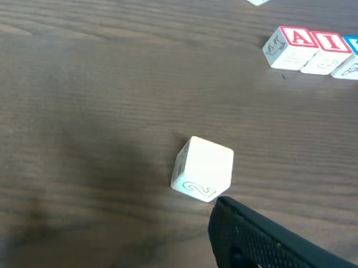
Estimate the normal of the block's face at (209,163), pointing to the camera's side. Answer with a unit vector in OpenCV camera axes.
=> x=0.36, y=-0.46, z=-0.81
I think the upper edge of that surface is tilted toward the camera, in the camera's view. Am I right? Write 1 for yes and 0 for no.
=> 0
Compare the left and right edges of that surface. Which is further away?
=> Right.
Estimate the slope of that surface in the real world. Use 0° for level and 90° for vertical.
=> 3 degrees.
